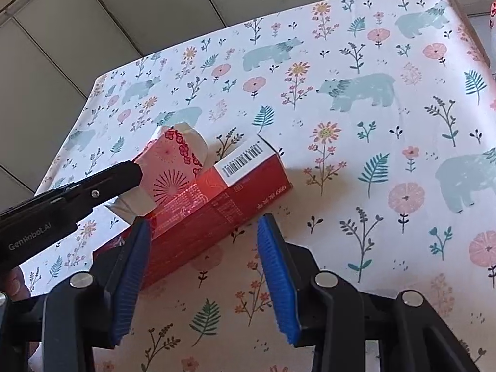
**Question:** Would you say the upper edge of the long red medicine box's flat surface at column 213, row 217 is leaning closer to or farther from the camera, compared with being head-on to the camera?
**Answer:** closer to the camera

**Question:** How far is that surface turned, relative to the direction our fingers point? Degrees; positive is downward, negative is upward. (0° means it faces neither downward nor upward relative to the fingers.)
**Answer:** 19

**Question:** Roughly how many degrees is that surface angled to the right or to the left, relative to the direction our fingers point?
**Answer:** to the right by 21 degrees

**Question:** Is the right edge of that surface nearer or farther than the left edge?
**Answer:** farther

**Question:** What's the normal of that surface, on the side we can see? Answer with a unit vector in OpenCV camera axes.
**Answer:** (0.44, 0.63, -0.64)

